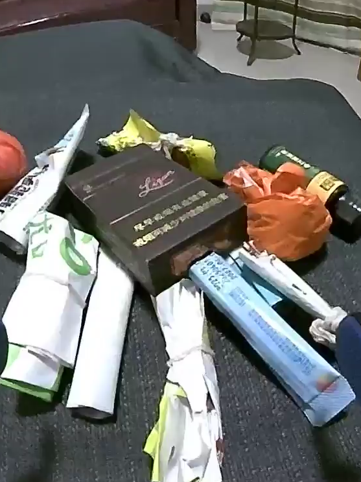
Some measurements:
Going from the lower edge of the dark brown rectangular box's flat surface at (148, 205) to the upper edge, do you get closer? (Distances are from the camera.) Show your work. Normal (right, down, forward): (-0.10, -0.74, -0.67)
Result: No
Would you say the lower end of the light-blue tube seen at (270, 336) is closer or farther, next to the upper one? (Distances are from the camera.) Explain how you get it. Ends: lower (338, 413); upper (201, 257)
Axis, upper to lower (right, down, forward): (0.57, 0.67, -0.48)
Result: Closer
